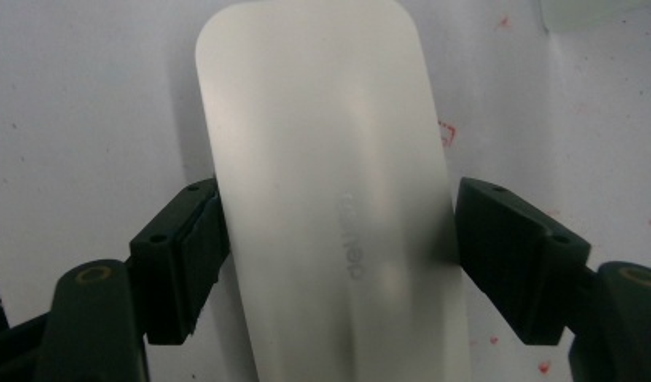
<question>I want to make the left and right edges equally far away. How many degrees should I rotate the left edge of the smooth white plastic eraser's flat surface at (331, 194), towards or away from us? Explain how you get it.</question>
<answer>Normal (right, down, forward): x=0.16, y=0.07, z=-0.99
Result: Turn it 10 deg away from us.</answer>
